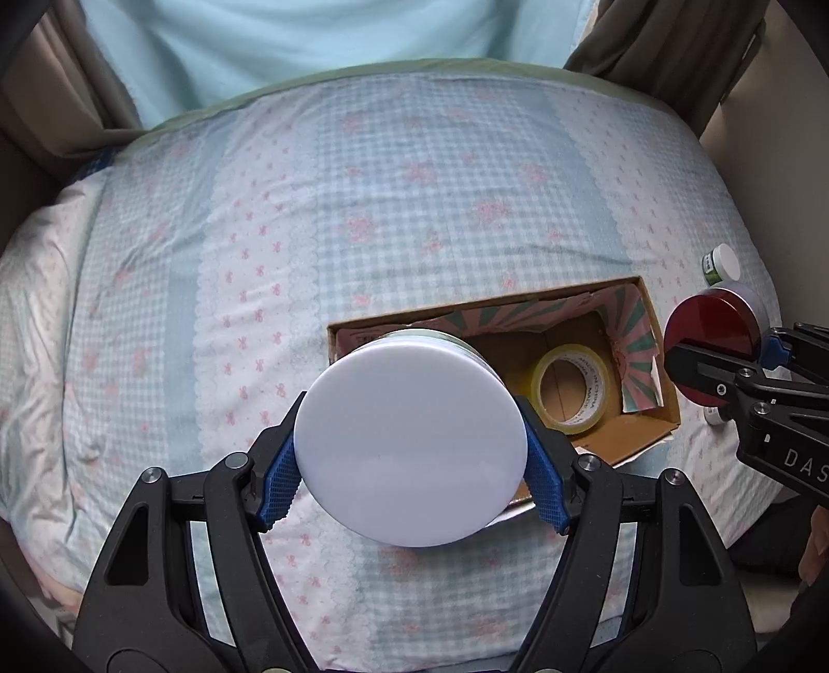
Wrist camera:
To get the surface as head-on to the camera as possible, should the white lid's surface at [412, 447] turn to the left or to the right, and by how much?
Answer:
Turn it 6° right
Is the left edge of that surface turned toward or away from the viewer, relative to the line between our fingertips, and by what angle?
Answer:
5° away
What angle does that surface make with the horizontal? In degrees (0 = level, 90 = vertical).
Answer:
17°
